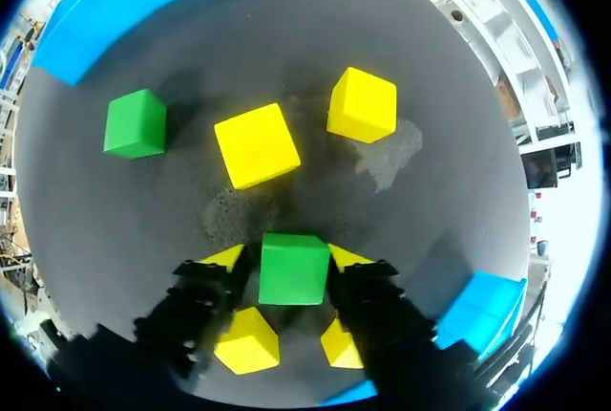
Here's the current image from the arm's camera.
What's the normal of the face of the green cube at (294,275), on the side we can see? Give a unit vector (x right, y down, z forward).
[0.16, 0.05, -0.99]
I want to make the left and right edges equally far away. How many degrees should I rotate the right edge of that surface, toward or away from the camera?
Turn it 7° toward the camera.
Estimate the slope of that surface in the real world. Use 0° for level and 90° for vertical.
1°.
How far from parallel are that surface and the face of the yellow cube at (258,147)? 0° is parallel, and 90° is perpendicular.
4°.
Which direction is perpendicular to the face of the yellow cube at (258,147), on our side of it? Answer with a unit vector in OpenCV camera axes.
[0.18, 0.13, -0.97]
